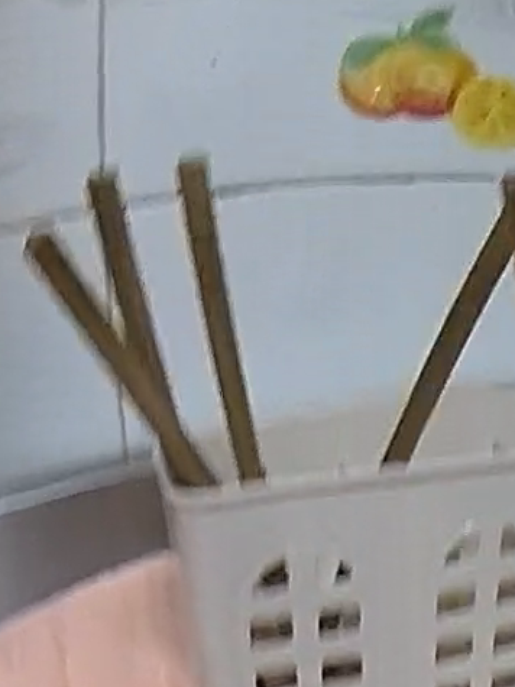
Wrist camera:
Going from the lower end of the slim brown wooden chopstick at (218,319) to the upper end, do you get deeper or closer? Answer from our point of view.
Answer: closer
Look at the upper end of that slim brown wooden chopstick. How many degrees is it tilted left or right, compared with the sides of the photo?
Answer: left by 11 degrees
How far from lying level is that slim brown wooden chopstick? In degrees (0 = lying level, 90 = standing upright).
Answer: 71 degrees
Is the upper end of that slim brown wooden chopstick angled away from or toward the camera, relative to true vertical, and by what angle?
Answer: toward by 18 degrees
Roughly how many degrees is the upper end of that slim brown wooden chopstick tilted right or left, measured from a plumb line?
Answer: left by 7 degrees
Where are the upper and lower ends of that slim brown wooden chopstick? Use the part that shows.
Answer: (190,157) and (253,482)
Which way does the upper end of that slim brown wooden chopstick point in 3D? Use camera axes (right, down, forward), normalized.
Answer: x=-0.16, y=-0.85, z=-0.50
